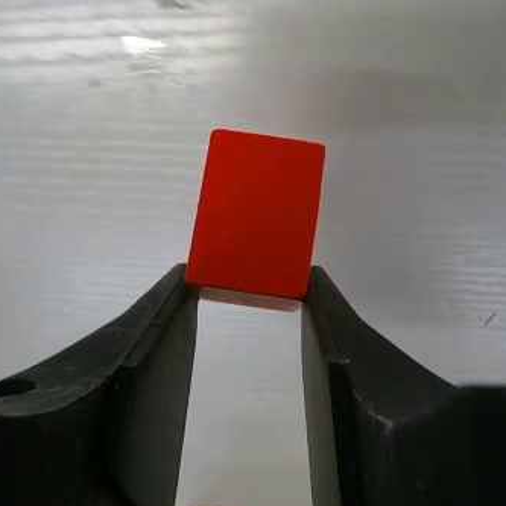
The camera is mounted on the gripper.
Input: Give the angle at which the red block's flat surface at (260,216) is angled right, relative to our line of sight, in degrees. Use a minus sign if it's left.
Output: -5
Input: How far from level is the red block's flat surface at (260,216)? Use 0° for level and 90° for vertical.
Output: 26°
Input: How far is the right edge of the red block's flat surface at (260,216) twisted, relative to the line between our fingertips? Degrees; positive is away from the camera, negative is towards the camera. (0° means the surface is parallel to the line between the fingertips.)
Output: -3
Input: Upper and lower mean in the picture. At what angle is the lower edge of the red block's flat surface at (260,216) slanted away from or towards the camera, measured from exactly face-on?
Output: Towards the camera by 5°
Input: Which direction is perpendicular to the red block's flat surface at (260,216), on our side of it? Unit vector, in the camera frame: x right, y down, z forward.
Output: (-0.10, -0.02, -0.99)
